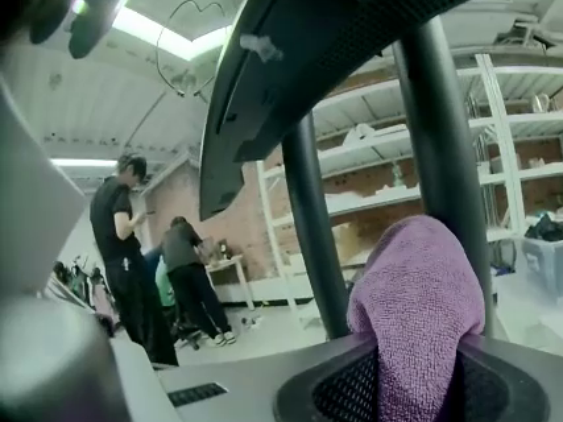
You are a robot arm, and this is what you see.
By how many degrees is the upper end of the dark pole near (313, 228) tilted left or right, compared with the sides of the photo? Left by 12 degrees
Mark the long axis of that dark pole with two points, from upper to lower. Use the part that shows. (297, 114) and (343, 335)
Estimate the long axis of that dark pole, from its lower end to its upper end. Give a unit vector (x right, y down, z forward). [-0.18, -0.98, 0.11]
